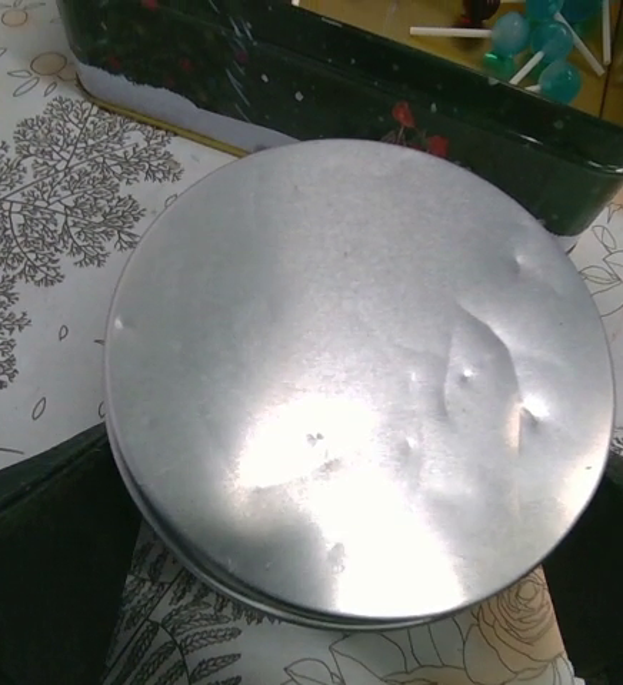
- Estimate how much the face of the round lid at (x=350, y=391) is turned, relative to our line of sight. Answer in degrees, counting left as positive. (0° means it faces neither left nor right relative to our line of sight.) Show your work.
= Normal (right, down, forward): [0.08, -0.40, -0.91]
Result: -8
